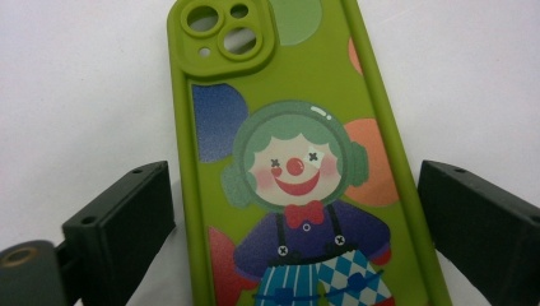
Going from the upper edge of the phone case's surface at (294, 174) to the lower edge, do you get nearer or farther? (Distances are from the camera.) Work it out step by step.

Normal (right, down, forward): [-0.03, -0.23, -0.97]
Result: Nearer.

